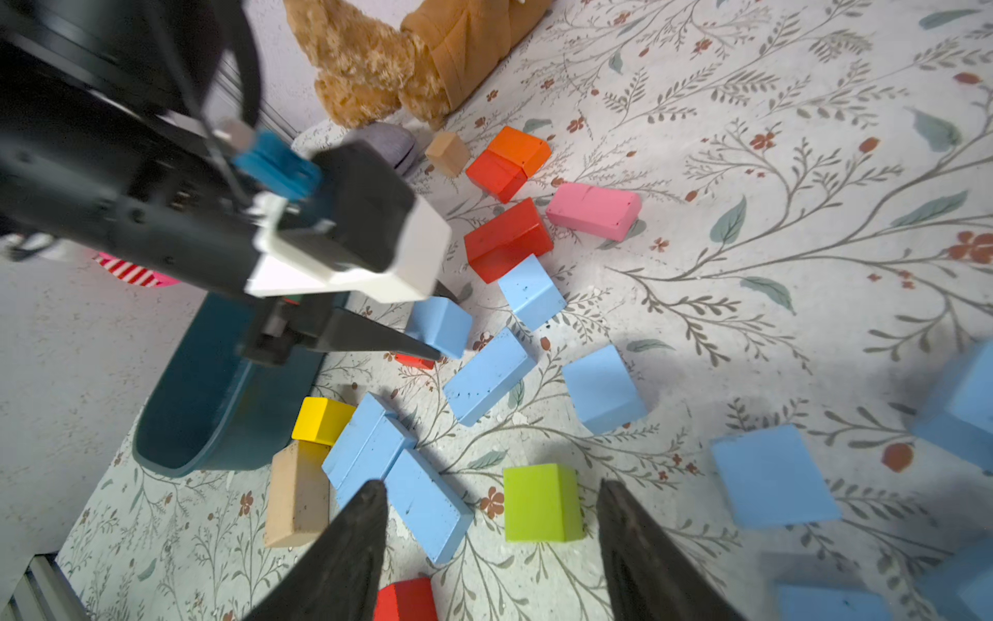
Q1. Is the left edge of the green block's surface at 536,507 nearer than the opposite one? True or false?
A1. False.

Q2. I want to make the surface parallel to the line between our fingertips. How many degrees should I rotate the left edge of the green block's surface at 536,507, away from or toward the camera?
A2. Turn it 29 degrees toward the camera.

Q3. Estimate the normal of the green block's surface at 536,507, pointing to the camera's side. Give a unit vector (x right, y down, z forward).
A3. [-0.47, -0.42, -0.77]

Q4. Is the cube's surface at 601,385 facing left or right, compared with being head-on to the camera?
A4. Left.

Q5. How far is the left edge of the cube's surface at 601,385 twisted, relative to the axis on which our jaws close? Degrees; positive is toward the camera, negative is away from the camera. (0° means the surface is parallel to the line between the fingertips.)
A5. -29

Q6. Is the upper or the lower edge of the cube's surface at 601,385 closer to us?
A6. The lower edge.

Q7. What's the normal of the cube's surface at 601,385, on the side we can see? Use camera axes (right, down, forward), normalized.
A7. [-0.48, -0.43, -0.77]

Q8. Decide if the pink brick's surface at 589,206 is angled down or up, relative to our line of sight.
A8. Up.

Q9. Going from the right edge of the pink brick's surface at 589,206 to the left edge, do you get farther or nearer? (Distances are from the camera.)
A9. Farther.

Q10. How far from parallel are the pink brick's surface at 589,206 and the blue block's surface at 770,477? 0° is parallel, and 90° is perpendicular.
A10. 1 degree.

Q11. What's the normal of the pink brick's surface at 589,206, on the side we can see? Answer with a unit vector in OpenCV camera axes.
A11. [-0.48, -0.43, -0.77]

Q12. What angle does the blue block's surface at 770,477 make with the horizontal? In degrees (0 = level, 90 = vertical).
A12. 2 degrees.

